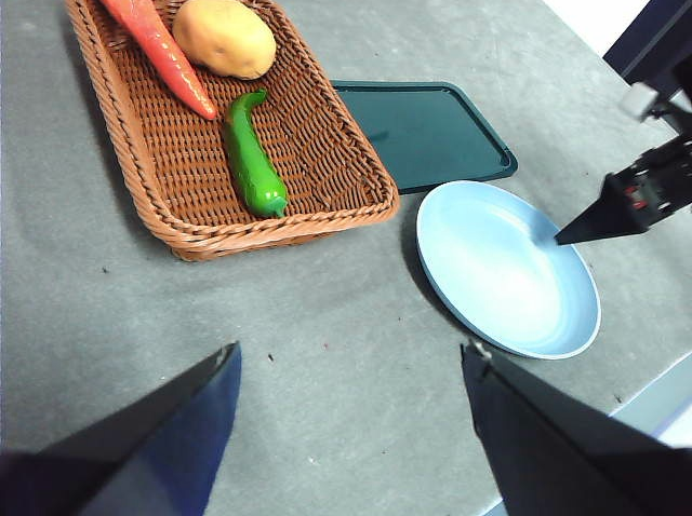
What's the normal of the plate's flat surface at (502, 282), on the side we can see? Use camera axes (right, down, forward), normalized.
x=0.37, y=-0.56, z=-0.74
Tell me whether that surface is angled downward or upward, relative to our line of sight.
Upward
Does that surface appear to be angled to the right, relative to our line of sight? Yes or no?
Yes
